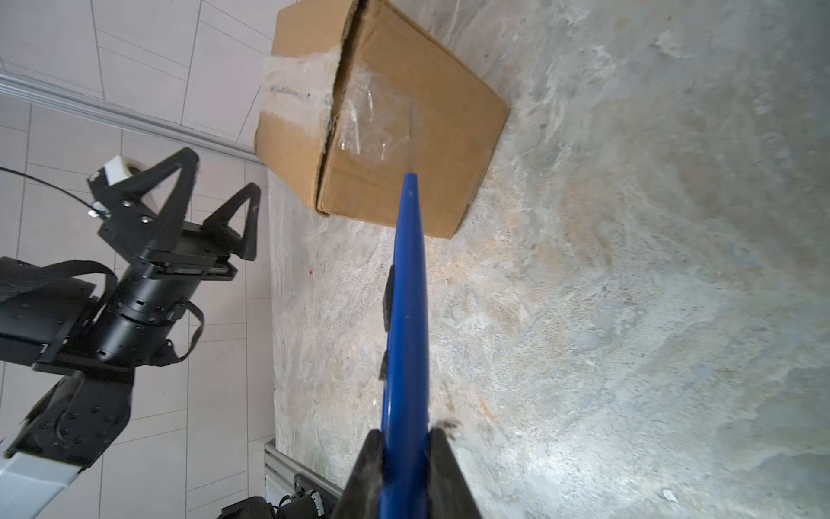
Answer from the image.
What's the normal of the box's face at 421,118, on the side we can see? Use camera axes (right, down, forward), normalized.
x=0.56, y=0.42, z=-0.71
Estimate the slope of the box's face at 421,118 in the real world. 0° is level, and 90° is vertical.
87 deg
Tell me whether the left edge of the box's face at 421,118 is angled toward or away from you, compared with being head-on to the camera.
toward me
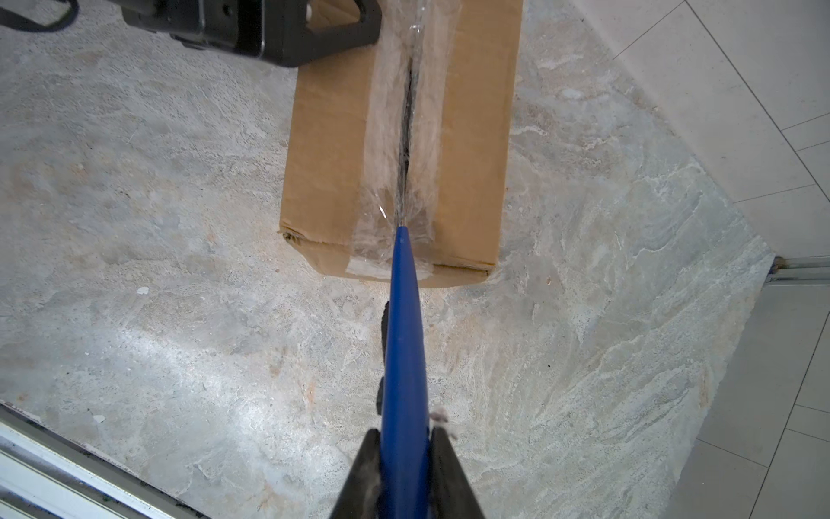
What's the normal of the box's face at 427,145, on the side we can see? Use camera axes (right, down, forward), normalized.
x=0.27, y=-0.09, z=-0.96
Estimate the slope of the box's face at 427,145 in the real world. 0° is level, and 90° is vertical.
1 deg
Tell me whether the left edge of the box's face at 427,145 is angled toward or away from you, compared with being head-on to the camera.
toward me
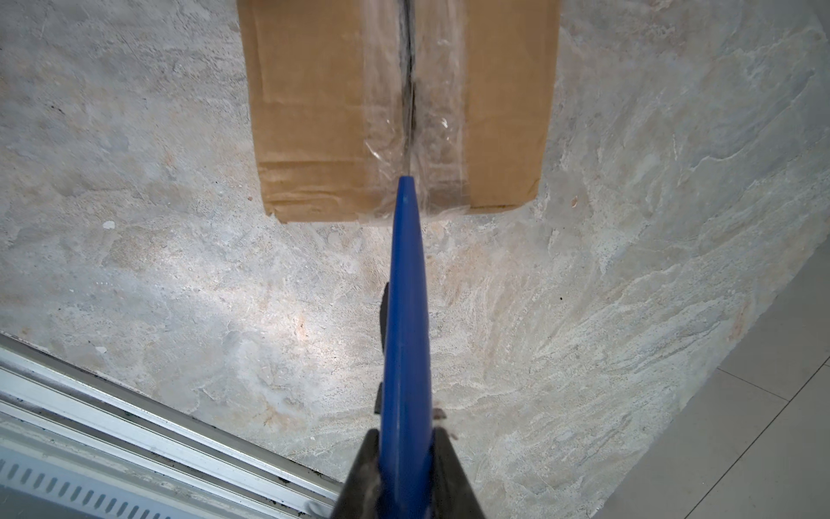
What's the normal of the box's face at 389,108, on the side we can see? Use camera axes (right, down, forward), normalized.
x=0.20, y=0.18, z=-0.96
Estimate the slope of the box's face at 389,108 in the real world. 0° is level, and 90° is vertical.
0 deg
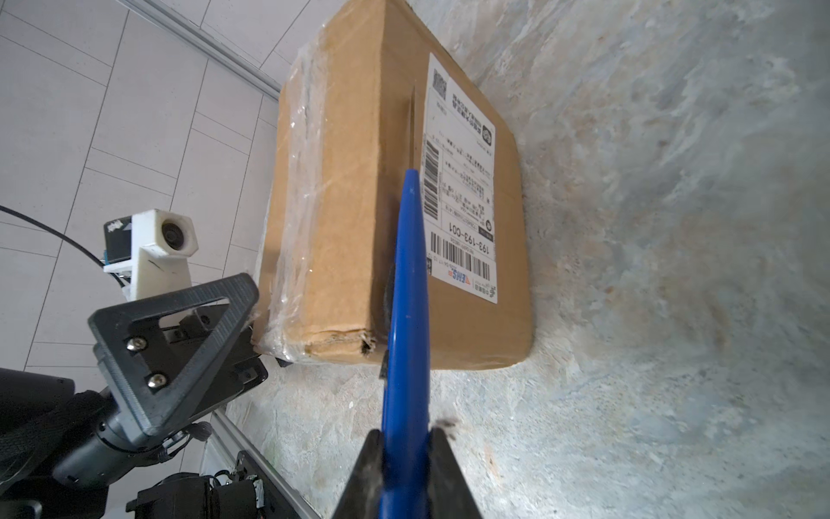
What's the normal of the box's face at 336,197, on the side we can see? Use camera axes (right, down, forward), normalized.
x=-0.64, y=-0.23, z=-0.74
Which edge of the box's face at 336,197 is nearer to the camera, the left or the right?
the right edge
